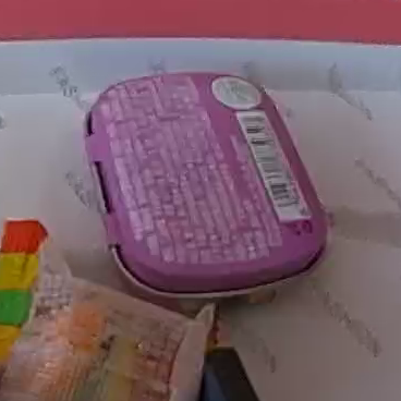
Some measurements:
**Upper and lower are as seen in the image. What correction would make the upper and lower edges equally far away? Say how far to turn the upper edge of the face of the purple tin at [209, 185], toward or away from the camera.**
Turn it 37° toward the camera.

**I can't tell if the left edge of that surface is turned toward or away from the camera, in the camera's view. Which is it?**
Toward the camera.

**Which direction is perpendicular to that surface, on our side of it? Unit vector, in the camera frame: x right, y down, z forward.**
[0.19, -0.58, -0.79]

